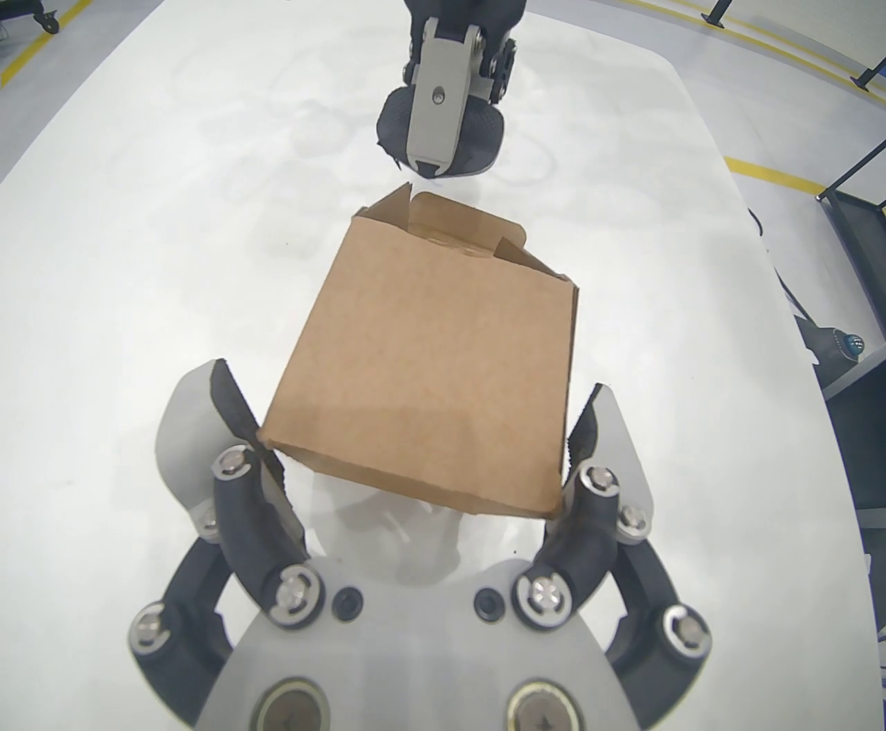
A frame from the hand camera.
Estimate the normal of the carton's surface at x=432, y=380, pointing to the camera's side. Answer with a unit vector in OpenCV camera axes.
(0.19, -0.37, -0.91)
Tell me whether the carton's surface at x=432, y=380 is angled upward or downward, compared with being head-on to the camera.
up
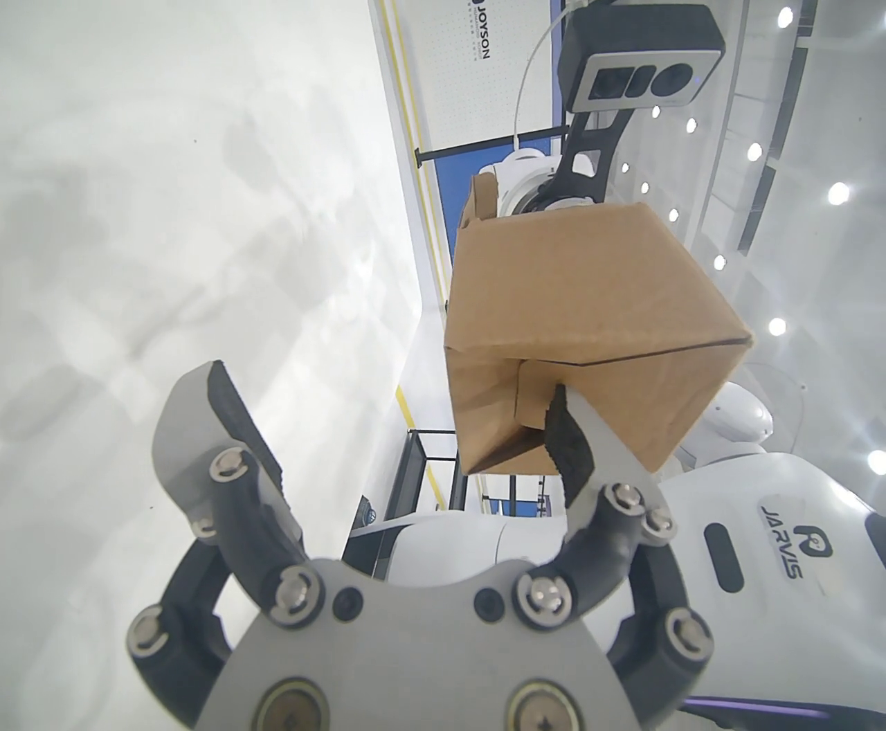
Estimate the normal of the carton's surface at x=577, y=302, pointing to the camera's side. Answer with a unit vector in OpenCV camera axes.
(-0.11, -0.66, -0.74)
